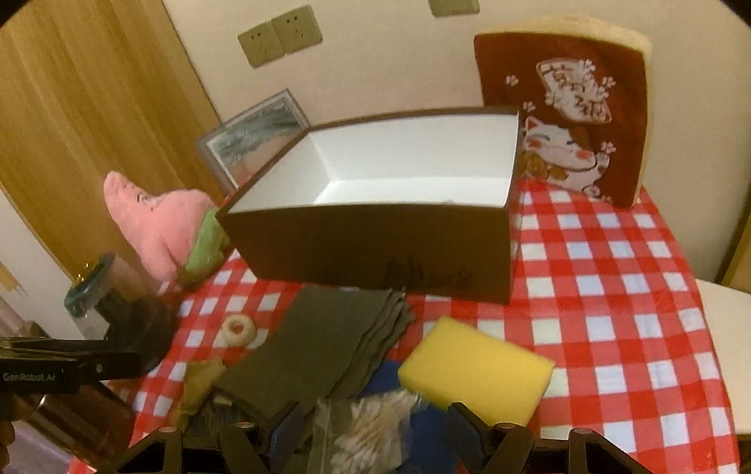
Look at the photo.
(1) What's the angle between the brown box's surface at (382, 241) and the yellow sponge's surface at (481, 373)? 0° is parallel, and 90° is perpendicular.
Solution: 87°
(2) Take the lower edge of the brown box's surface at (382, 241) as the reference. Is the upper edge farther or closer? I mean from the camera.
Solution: closer
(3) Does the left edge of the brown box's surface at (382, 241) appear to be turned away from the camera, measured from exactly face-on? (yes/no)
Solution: yes
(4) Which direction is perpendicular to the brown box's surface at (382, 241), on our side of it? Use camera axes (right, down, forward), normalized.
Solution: (-0.36, 0.66, -0.67)
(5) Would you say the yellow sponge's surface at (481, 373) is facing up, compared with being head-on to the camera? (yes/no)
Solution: yes
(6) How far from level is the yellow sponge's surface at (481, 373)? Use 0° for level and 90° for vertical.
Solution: 2°
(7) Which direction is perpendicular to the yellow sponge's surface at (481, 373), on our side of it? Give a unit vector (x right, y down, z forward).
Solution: (-0.26, -0.79, -0.56)
